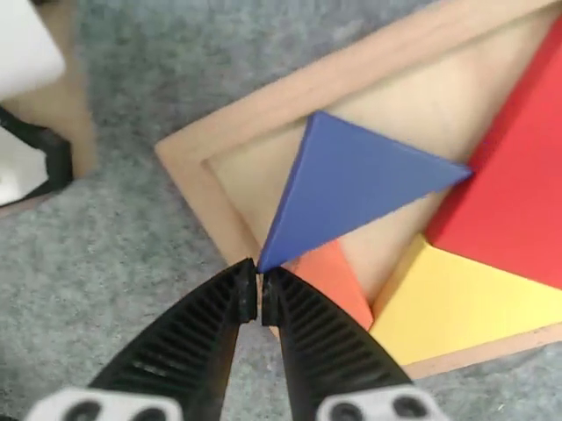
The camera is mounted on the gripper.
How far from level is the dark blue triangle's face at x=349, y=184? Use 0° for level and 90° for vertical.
5 deg
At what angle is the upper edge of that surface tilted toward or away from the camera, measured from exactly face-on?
Toward by 19 deg
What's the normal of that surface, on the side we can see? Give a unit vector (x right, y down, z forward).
[-0.02, 0.38, -0.92]
